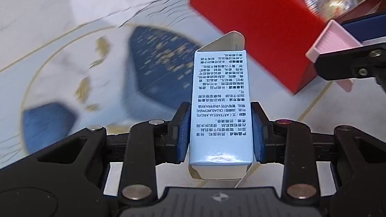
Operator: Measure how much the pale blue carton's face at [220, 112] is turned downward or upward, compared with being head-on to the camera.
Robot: Upward by 28 degrees.
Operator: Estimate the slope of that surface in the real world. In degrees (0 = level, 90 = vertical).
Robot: 9 degrees.
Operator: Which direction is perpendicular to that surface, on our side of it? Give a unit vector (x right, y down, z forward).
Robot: [-0.13, -0.48, -0.87]
